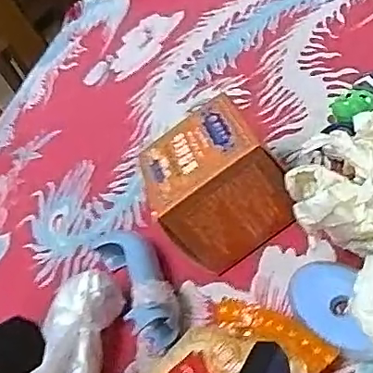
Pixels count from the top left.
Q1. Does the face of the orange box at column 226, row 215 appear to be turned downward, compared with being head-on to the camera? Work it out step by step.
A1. Normal (right, down, forward): [0.24, 0.56, -0.79]
Result: Yes.

